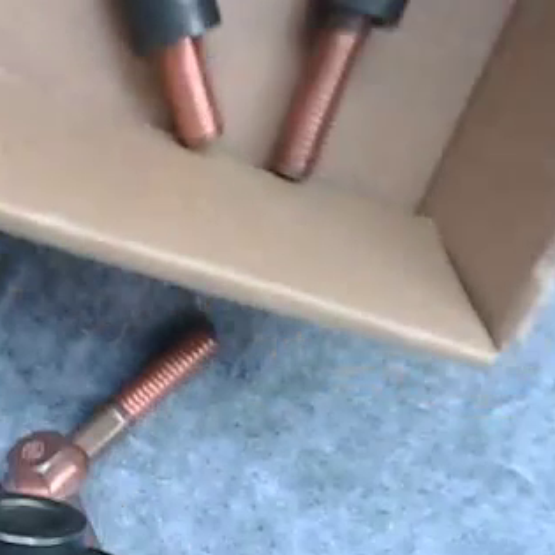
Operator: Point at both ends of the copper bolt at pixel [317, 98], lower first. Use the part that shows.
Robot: [288, 179] and [349, 11]
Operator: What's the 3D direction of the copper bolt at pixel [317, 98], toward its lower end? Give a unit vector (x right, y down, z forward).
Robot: x=-0.32, y=0.93, z=0.19
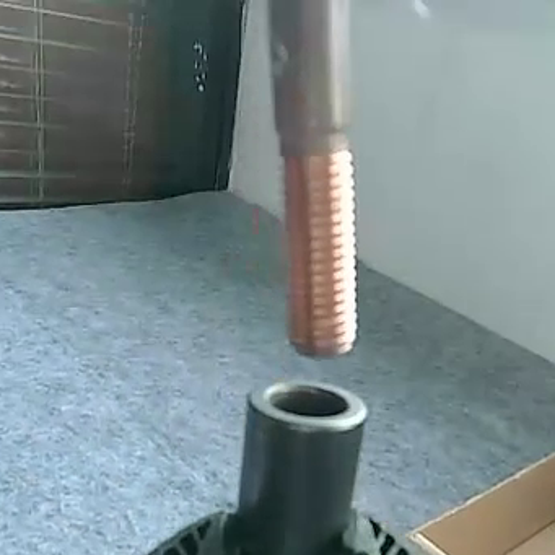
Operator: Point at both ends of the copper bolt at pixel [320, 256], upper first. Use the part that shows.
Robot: [319, 150] and [320, 355]
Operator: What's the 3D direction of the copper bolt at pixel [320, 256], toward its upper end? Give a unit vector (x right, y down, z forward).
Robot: x=-0.02, y=-0.99, z=-0.15
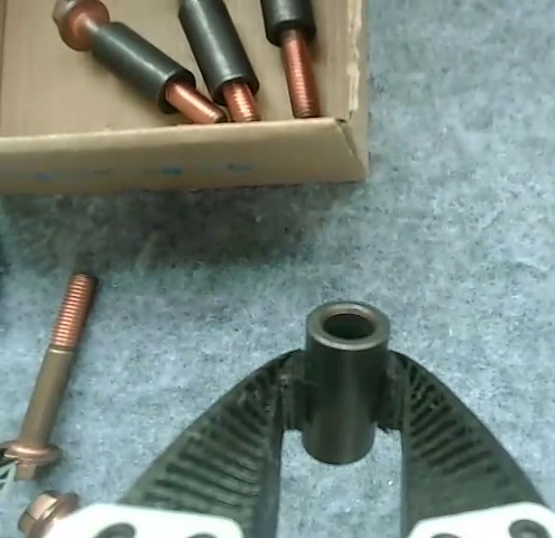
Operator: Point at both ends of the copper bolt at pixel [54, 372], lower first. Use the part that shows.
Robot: [22, 479] and [85, 274]
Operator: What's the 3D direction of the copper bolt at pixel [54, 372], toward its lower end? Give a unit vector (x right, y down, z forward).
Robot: x=-0.25, y=0.96, z=-0.10
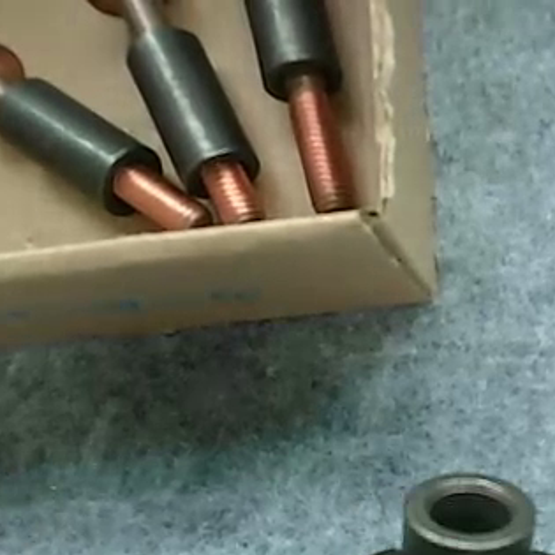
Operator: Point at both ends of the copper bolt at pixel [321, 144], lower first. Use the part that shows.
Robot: [339, 211] and [302, 74]
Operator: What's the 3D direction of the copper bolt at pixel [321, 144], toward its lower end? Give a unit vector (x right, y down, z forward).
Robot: x=0.21, y=0.93, z=-0.30
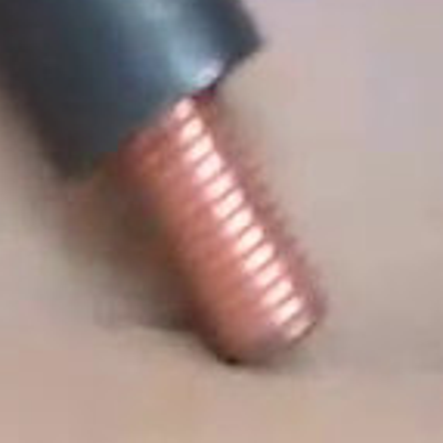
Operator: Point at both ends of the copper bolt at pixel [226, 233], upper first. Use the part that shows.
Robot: [164, 112] and [286, 350]
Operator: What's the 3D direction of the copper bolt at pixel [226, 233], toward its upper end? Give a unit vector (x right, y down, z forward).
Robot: x=-0.47, y=-0.85, z=-0.24
